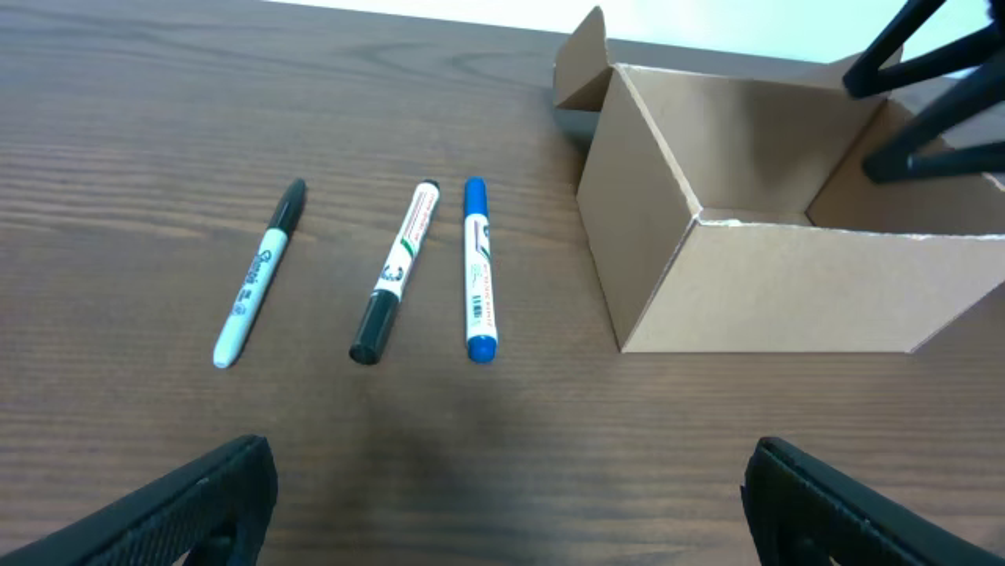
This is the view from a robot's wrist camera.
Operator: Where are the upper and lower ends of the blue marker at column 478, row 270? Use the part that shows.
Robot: column 475, row 178 and column 481, row 362
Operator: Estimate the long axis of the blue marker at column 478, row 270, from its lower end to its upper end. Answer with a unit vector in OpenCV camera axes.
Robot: (-0.05, -0.74, 0.67)
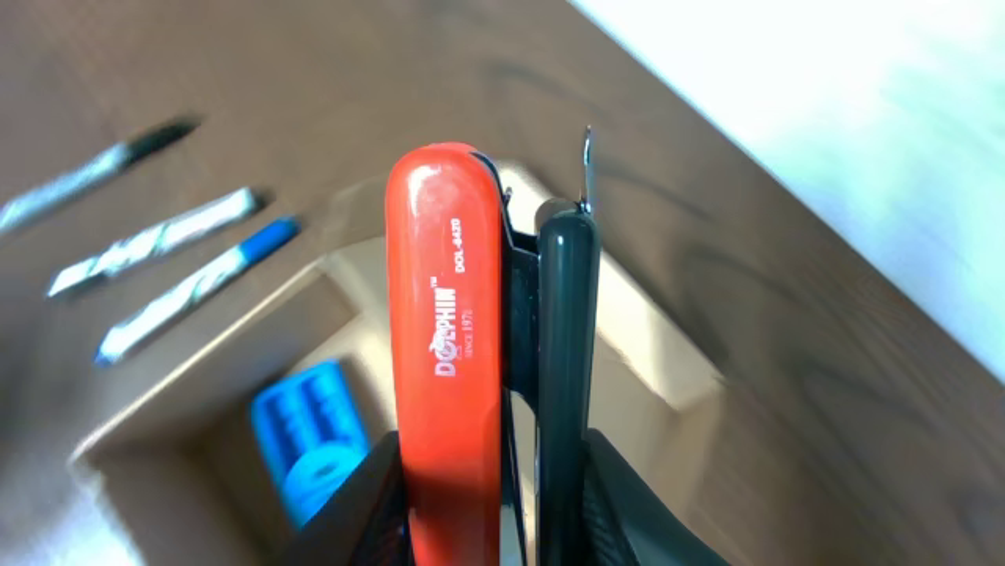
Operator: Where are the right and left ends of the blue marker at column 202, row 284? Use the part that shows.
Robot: column 295, row 220 and column 91, row 358
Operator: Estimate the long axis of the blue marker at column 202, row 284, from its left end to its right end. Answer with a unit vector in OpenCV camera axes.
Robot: (0.76, -0.60, 0.24)
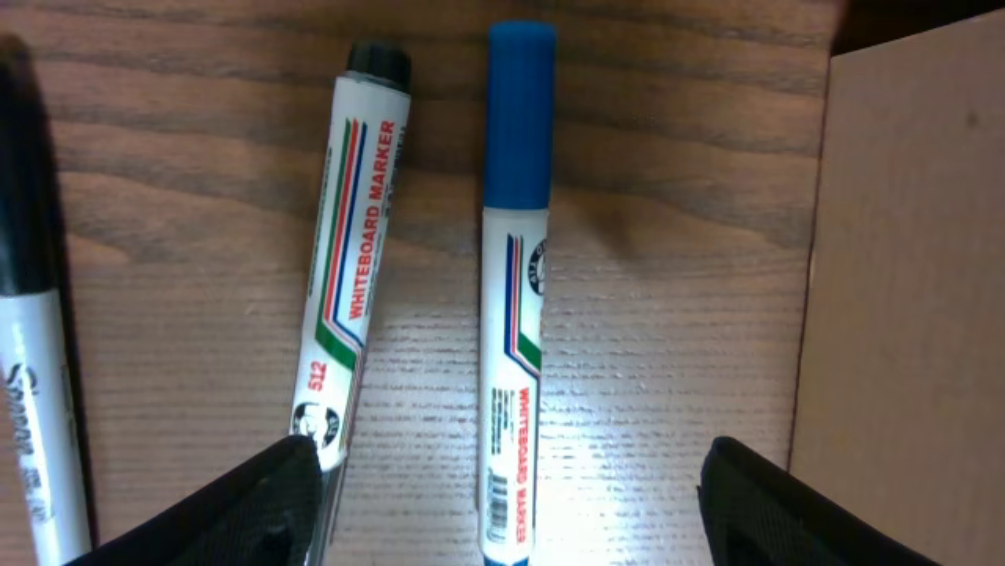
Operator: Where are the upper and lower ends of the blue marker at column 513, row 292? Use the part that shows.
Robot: column 524, row 22 and column 501, row 565
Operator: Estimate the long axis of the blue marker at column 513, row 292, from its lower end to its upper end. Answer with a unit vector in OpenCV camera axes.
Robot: (0.04, -0.97, -0.24)
